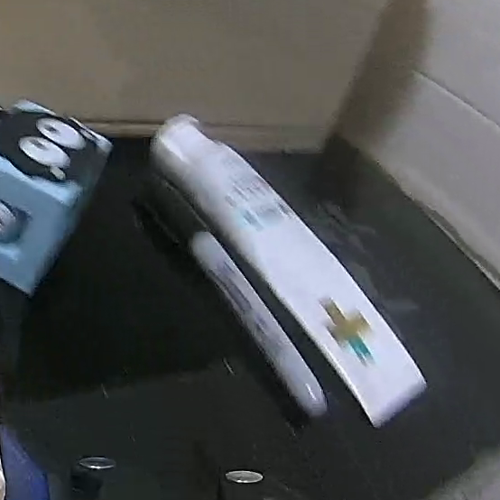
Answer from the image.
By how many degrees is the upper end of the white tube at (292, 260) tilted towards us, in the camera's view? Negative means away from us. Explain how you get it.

Ends: upper (162, 126); lower (408, 404)
Axis, lower to upper (right, down, forward): (-0.67, -0.71, 0.22)
Result: -10

